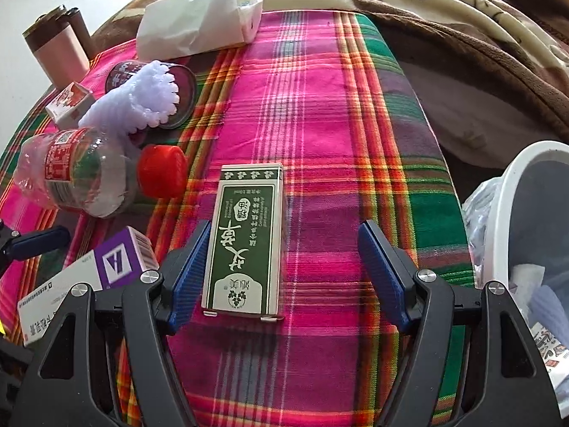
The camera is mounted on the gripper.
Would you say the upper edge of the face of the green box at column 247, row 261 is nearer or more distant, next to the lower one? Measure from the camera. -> More distant.
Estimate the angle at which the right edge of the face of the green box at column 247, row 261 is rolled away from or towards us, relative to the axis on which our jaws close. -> 6 degrees towards.
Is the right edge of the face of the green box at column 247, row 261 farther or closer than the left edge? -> Closer.
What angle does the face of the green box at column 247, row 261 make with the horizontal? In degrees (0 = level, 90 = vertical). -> 6 degrees.
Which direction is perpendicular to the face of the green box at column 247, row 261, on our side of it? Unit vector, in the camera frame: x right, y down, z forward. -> (-0.10, -0.34, -0.94)
